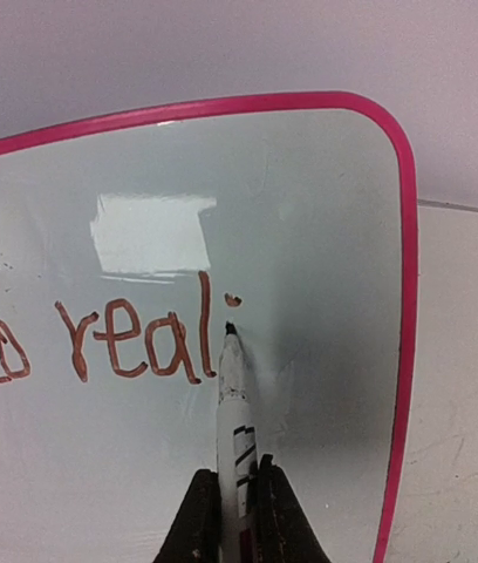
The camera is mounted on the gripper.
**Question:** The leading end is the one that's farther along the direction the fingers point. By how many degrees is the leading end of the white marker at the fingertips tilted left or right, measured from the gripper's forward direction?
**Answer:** 1° left

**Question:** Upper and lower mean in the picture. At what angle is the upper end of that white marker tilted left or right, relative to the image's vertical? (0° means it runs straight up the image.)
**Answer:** 1° left

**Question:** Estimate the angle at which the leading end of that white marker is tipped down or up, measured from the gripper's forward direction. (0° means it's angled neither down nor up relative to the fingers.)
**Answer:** 4° down

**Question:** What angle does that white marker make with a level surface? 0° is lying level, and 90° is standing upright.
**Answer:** 25°

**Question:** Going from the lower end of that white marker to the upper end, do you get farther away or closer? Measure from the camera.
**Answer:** Farther away

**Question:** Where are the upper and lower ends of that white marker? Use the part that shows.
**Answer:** x=232, y=323 and x=239, y=562

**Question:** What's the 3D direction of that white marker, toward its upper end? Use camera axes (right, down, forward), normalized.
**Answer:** [-0.02, -0.38, 0.92]

